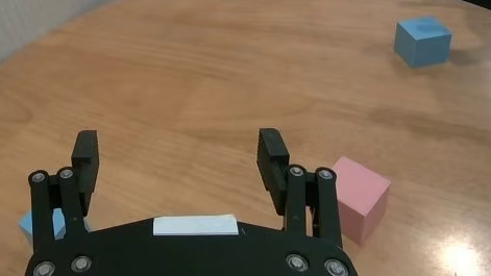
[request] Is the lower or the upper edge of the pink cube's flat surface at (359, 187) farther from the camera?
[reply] upper
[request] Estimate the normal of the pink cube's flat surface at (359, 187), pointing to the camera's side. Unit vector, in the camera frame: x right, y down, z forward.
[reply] [-0.04, -0.66, -0.75]
